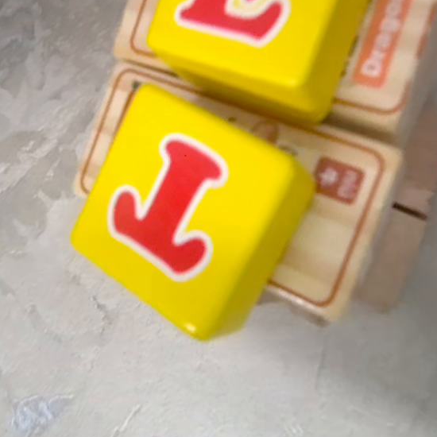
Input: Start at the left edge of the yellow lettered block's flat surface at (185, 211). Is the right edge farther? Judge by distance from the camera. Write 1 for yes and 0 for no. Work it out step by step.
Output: Normal (right, down, forward): x=-0.33, y=-0.09, z=-0.94
Result: 0
